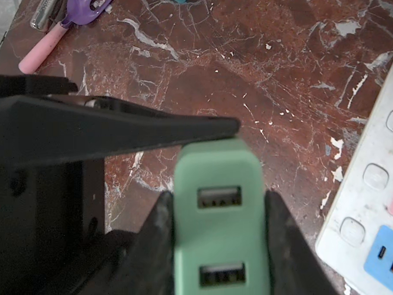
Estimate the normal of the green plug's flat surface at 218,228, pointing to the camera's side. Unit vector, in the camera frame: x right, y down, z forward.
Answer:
x=-0.01, y=0.15, z=-0.99
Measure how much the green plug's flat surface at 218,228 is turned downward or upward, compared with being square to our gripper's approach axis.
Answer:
Upward by 37 deg
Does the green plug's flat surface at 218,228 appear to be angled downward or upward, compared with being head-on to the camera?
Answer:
Downward
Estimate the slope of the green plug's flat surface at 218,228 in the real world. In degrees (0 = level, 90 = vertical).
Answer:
30 deg
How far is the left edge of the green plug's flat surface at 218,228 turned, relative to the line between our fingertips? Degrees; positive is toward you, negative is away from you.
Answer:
2
